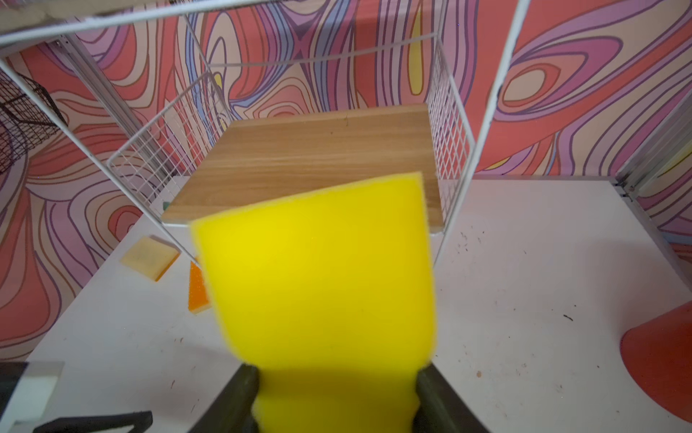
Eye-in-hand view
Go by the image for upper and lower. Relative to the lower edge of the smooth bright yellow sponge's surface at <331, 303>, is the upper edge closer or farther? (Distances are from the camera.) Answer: closer
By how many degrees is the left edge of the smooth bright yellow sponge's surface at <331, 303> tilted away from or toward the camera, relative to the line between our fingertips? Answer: 3° away
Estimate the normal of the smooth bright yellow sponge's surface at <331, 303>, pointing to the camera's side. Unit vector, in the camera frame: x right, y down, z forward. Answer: x=0.02, y=0.13, z=-0.99
